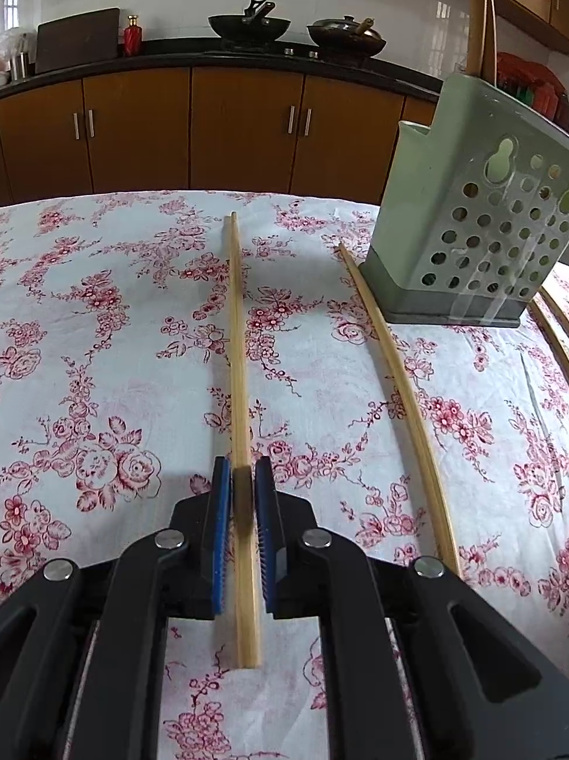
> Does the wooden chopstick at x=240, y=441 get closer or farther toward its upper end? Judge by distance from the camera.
farther
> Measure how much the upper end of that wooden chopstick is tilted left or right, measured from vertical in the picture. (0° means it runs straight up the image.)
2 degrees left
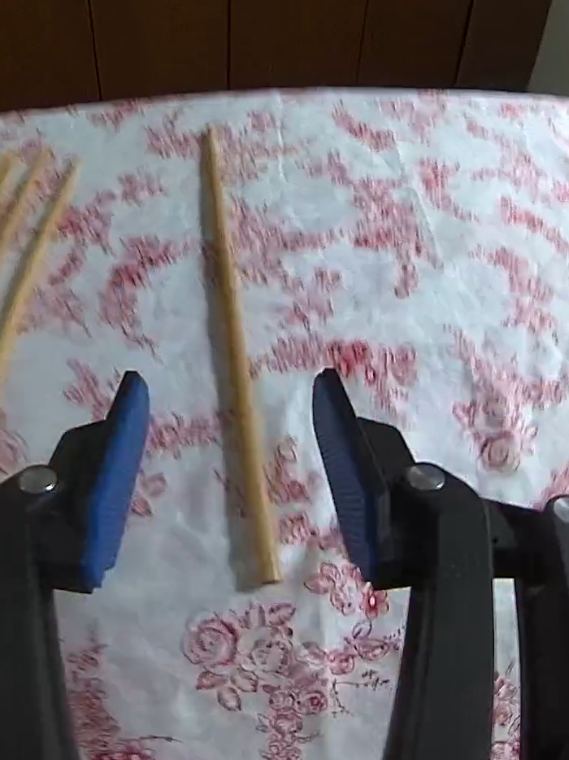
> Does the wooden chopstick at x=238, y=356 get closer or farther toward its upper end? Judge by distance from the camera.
farther
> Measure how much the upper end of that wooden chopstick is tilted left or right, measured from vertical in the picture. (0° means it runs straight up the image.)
8 degrees left
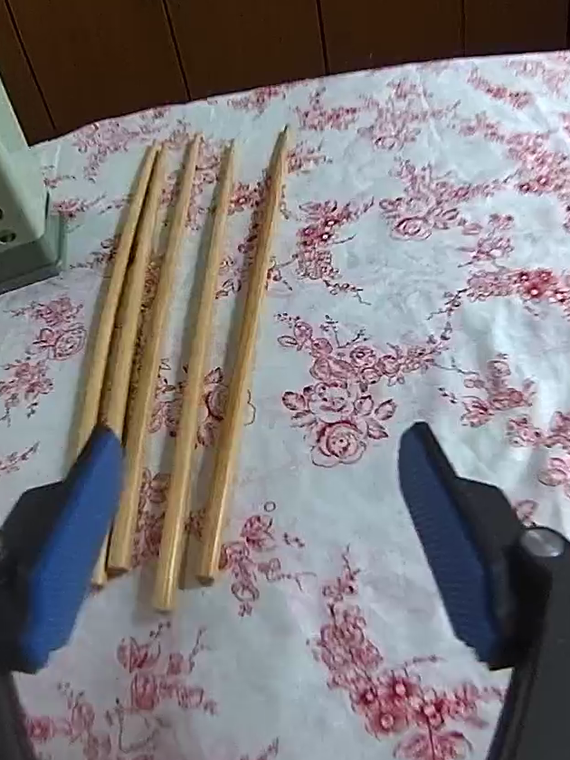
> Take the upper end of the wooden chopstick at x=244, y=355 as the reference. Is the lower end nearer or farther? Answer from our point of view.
nearer
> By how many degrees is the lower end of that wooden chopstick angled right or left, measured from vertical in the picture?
10 degrees left
